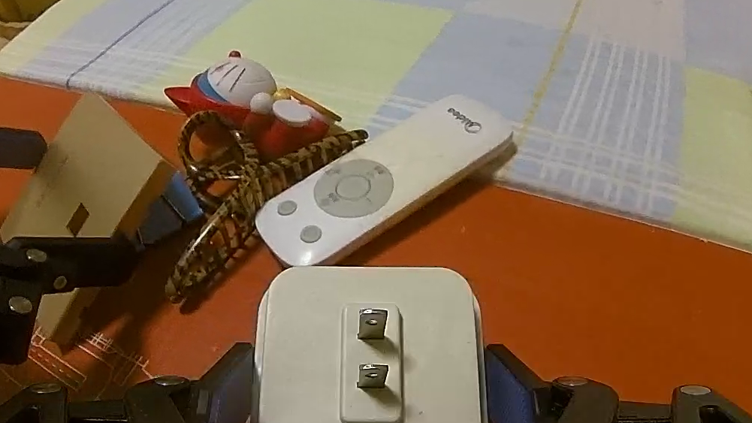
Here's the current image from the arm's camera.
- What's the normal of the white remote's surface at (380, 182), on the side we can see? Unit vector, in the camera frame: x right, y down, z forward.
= [-0.11, -0.65, -0.75]
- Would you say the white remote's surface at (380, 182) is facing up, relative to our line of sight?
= Yes.
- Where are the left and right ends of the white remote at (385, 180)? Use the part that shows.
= (273, 255) and (497, 105)
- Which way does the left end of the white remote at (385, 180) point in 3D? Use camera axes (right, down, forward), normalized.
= [-0.77, 0.53, -0.35]
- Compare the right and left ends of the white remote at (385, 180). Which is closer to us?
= The left end.
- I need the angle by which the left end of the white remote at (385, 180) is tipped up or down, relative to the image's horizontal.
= Down by 34°.
